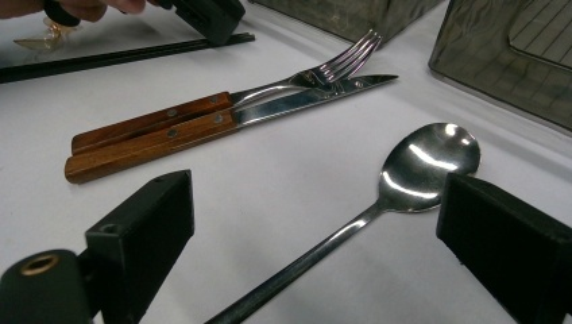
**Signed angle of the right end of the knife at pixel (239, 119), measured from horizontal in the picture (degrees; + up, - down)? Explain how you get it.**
Ends: right (396, 72); left (63, 171)
Result: 17

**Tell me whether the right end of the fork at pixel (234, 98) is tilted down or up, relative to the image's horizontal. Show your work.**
Ends: right (384, 57); left (68, 146)
Result: up

